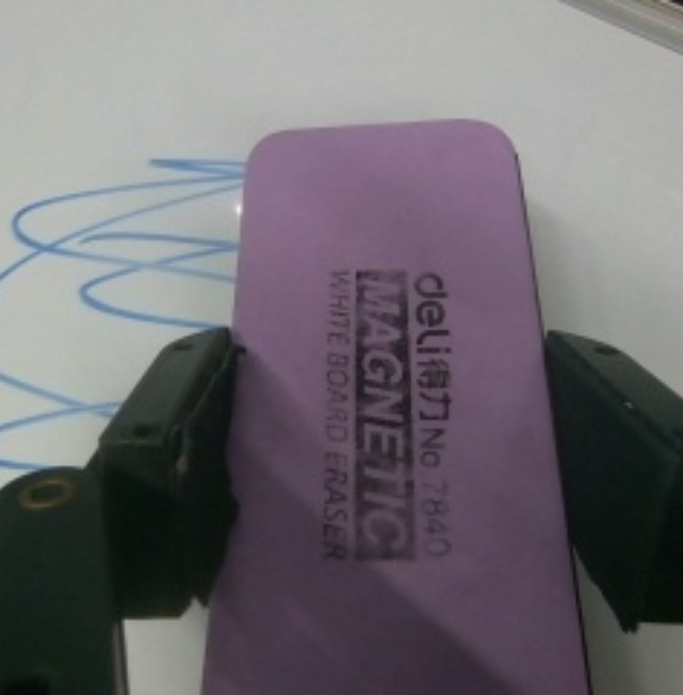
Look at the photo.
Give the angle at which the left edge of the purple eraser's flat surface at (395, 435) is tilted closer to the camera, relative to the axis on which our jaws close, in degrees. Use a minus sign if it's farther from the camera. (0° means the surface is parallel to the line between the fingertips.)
-5
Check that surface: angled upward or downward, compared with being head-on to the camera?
upward
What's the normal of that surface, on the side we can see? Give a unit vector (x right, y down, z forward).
[-0.05, -0.36, -0.93]
